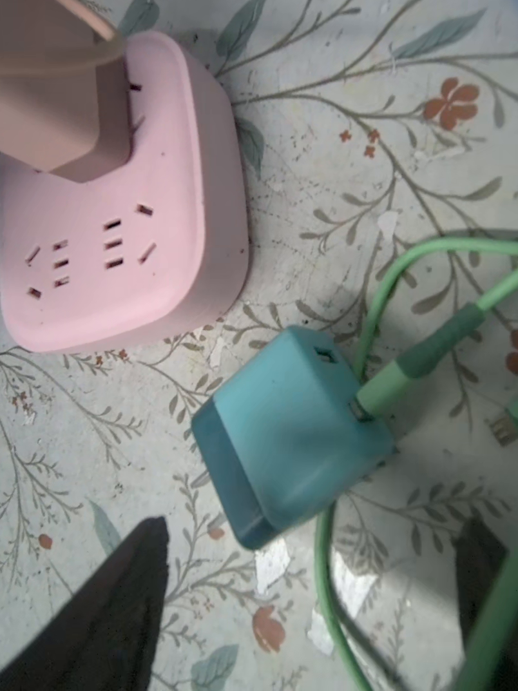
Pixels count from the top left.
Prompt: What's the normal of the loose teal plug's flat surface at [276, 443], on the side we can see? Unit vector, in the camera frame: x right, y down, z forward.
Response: [-0.54, -0.11, -0.83]

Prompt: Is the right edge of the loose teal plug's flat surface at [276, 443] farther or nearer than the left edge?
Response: Nearer.

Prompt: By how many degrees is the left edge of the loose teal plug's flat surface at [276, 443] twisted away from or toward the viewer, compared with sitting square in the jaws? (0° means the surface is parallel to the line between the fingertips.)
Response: 26 degrees away.

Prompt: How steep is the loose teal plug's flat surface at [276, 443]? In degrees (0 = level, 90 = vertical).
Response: 6 degrees.

